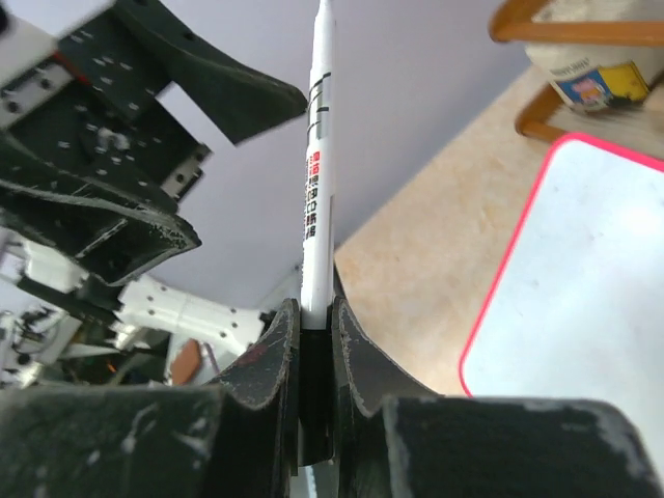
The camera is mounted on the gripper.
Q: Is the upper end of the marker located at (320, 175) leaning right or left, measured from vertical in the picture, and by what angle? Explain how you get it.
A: Ends: upper (326, 0); lower (315, 329)
Result: Right by 2°
